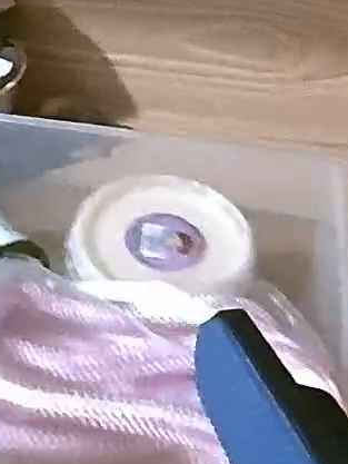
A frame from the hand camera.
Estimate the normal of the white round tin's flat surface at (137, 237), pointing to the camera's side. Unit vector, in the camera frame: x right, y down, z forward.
[0.12, -0.67, -0.73]

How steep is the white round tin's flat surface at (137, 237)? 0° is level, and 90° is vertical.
6°.

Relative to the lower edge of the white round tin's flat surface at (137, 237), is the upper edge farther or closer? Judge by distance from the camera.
Farther.

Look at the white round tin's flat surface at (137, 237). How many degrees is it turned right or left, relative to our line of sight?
Right by 6°.

